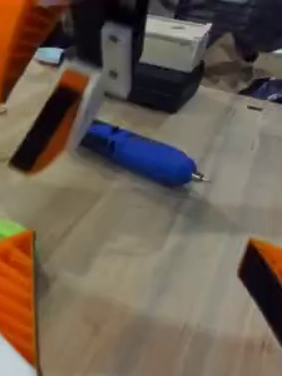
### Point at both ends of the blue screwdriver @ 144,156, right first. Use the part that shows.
207,181 and 85,133

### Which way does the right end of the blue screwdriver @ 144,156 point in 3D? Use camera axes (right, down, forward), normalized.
(0.85, 0.39, -0.37)

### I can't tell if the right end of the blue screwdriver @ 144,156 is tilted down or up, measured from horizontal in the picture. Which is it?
Down

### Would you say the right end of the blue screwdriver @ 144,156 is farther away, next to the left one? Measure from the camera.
No

